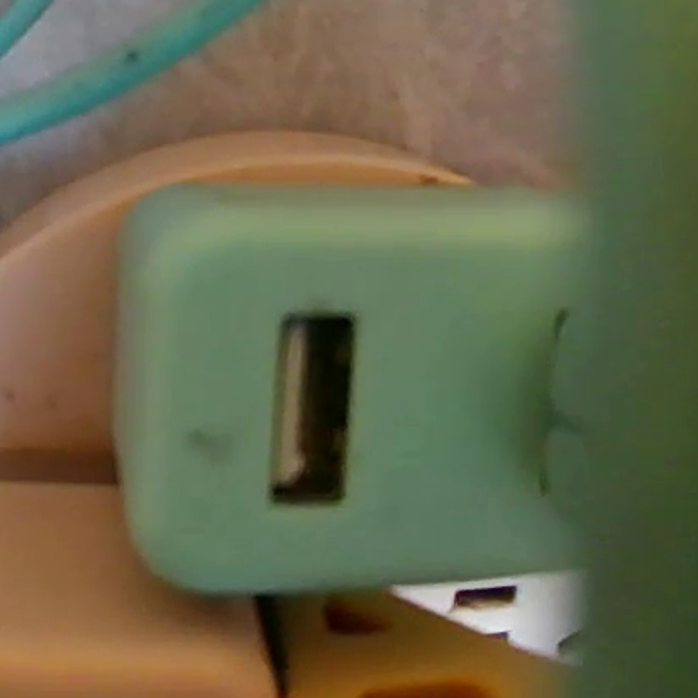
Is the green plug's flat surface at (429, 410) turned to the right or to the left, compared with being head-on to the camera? To the right
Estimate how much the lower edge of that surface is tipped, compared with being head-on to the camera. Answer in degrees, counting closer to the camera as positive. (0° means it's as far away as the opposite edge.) -14
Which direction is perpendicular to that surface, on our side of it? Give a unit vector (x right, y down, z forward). [0.12, 0.19, -0.97]
